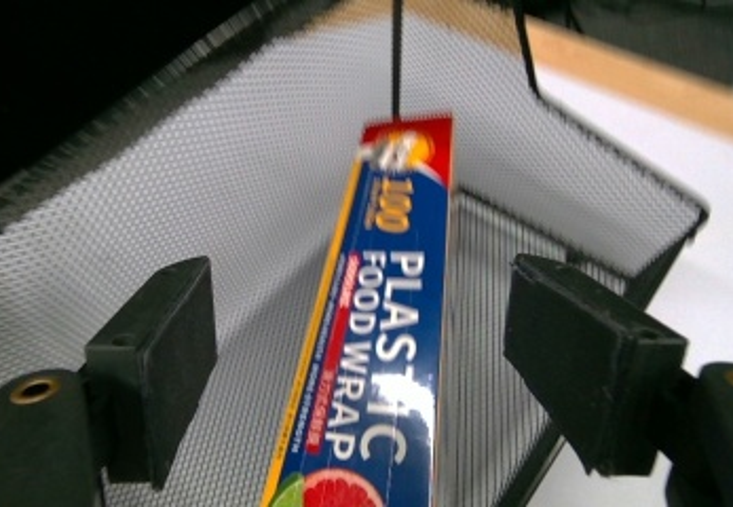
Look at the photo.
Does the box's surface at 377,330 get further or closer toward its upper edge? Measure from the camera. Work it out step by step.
Normal (right, down, forward): x=-0.08, y=-0.60, z=-0.80
Result: Further
